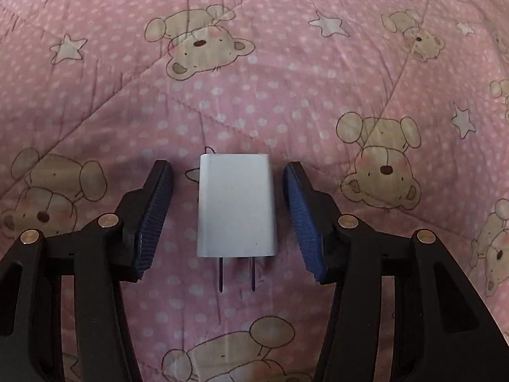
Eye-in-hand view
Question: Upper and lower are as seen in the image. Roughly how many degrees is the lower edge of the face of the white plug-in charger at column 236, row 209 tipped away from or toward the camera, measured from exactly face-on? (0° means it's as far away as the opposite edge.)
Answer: toward the camera by 9 degrees

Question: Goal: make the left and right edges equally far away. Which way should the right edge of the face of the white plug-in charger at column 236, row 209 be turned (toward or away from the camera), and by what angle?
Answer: turn it toward the camera by 2 degrees

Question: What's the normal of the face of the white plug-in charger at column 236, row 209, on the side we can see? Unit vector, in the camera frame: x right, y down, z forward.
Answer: x=0.10, y=-0.22, z=-0.97

